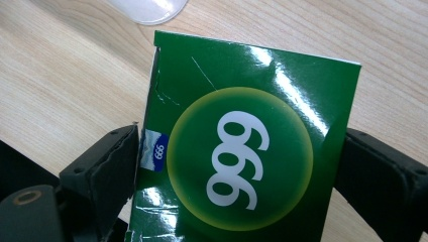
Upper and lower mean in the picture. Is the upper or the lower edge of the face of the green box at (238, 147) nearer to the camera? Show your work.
Normal (right, down, forward): (-0.06, 0.10, -0.99)
Result: the upper edge

